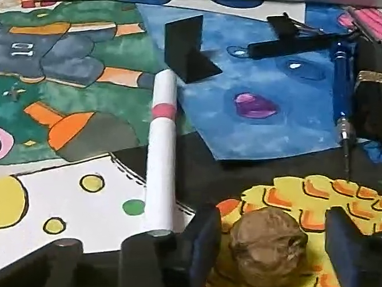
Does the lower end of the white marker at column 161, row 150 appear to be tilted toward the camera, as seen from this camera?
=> Yes
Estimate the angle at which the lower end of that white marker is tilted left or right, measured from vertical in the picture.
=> Left by 3 degrees
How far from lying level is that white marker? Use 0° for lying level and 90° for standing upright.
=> 0 degrees
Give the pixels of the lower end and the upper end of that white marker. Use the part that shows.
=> column 158, row 232 and column 166, row 68
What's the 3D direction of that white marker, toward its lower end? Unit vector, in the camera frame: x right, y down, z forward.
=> [0.01, 0.69, -0.73]
